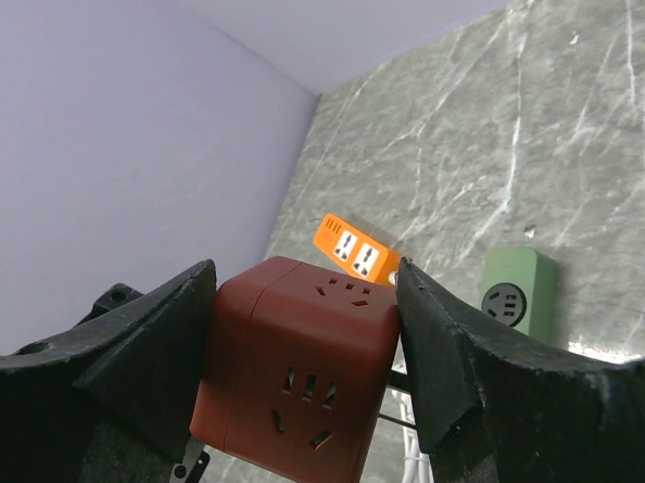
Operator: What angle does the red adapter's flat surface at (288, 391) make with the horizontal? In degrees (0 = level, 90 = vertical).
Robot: 47°
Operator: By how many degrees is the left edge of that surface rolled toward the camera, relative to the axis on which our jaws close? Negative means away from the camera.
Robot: -14
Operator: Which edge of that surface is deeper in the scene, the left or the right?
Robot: Left
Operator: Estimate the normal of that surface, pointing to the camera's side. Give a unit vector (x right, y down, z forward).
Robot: [-0.25, 0.02, -0.97]
